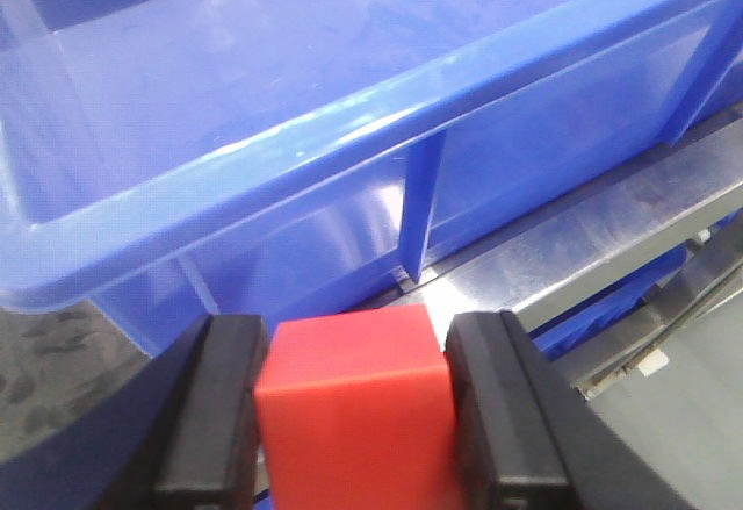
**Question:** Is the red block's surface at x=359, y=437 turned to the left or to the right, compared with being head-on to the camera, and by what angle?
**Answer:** 5 degrees to the right

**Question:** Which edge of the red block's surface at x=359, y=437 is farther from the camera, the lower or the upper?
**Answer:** the lower edge

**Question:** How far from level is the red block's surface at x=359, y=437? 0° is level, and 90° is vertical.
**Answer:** 44 degrees

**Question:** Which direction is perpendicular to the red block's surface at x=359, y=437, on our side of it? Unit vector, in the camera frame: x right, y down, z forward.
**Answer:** [0.09, 0.27, -0.96]

